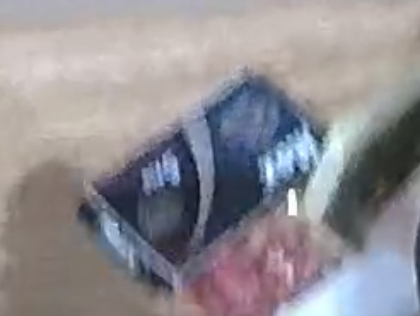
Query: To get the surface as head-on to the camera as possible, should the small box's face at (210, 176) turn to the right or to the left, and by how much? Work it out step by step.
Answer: Normal (right, down, forward): [0.15, -0.55, -0.82]
Result: Turn it to the left by 11 deg.
